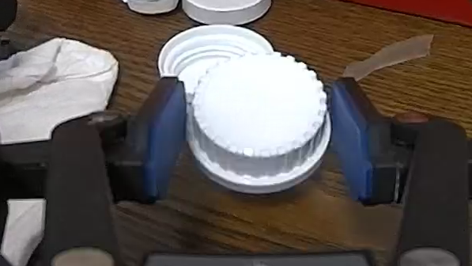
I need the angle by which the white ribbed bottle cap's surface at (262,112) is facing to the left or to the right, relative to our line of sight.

left by 2 degrees

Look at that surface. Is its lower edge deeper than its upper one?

no

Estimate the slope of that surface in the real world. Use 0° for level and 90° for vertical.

10 degrees

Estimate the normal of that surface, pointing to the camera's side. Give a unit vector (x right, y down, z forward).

[-0.07, -0.56, -0.83]

